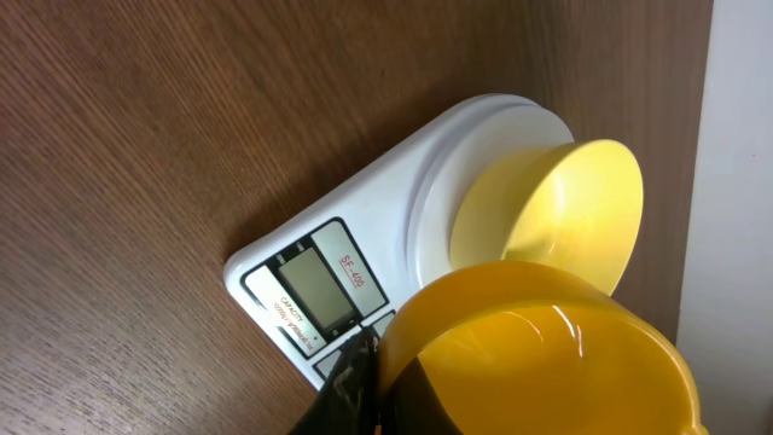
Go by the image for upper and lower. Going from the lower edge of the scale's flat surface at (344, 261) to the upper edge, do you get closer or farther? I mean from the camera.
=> closer
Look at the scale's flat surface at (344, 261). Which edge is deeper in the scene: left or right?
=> the right edge
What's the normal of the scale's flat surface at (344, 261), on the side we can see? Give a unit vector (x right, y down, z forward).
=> [0.45, 0.37, -0.81]
